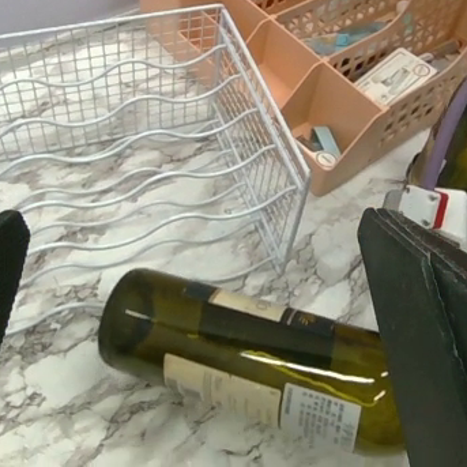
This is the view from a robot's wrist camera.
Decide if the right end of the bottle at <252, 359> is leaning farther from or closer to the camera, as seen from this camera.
Closer.
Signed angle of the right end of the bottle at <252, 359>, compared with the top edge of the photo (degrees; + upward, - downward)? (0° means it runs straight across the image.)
-21
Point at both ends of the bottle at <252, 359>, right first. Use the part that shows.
<411, 420> and <106, 302>
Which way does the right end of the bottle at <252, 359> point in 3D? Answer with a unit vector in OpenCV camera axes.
x=0.92, y=0.29, z=-0.26
